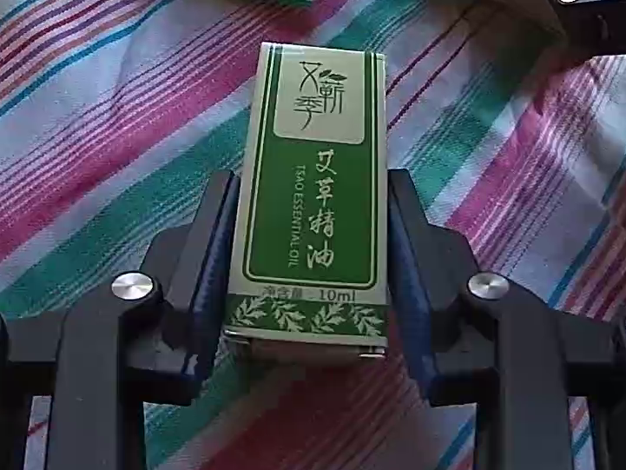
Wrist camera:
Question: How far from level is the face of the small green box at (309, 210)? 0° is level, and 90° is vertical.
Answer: 3 deg

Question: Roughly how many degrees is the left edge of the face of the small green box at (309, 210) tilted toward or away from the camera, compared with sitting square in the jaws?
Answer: 3 deg toward

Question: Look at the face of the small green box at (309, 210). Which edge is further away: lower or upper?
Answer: upper

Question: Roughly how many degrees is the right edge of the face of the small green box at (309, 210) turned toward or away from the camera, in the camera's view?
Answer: 4 deg away

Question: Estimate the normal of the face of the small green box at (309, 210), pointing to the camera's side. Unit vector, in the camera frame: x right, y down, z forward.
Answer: (0.07, -0.30, -0.95)

